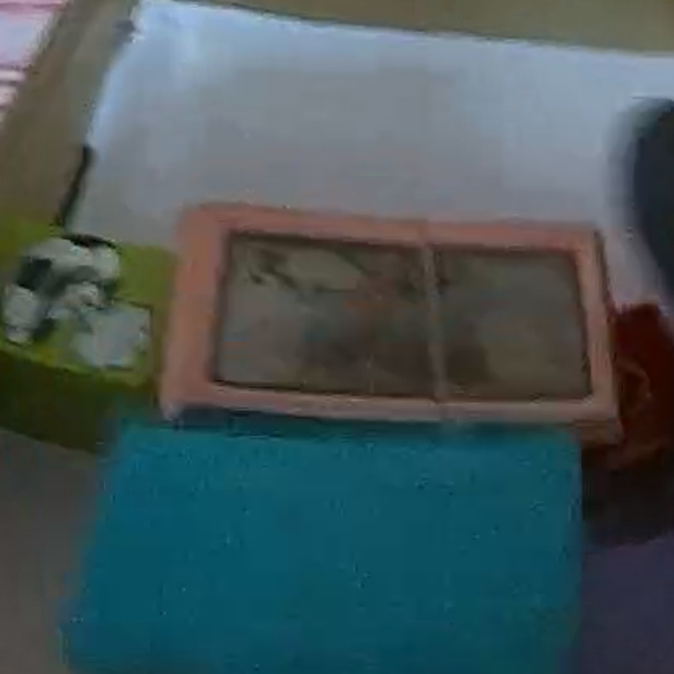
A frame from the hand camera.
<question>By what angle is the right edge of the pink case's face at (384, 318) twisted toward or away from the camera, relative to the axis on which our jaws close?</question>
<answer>3 degrees away.</answer>
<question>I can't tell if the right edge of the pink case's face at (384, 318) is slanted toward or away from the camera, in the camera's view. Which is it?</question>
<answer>Away.</answer>
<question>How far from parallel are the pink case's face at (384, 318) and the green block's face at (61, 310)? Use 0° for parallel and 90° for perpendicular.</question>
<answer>10 degrees.</answer>
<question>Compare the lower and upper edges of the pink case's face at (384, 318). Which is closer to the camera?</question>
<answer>Lower.</answer>
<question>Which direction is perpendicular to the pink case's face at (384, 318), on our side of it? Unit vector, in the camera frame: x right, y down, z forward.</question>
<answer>(0.12, -0.41, -0.90)</answer>
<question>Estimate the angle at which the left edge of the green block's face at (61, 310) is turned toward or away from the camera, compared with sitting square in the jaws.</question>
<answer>1 degree away.</answer>
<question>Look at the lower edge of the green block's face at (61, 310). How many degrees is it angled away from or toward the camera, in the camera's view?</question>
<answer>35 degrees toward.</answer>
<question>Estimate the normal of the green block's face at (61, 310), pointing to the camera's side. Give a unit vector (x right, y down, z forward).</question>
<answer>(0.03, -0.55, -0.84)</answer>
